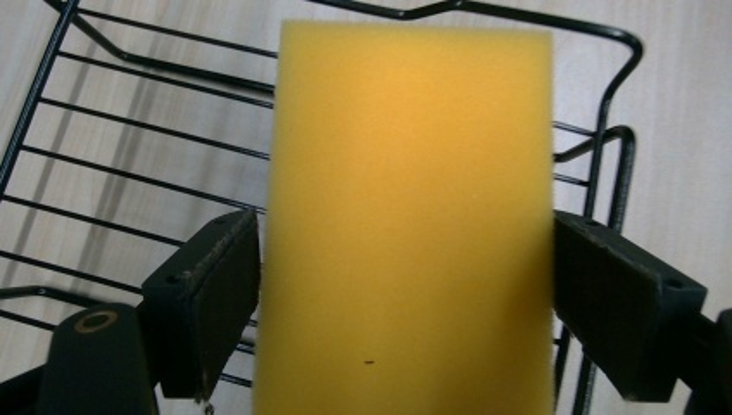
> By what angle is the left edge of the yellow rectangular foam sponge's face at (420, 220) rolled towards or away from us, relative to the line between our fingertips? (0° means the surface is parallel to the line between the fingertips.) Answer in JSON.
{"direction": "none", "degrees": 0}
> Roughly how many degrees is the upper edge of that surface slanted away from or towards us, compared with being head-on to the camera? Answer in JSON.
{"direction": "away", "degrees": 2}
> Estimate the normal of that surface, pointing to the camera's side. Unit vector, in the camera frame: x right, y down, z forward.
x=0.01, y=-0.07, z=-1.00
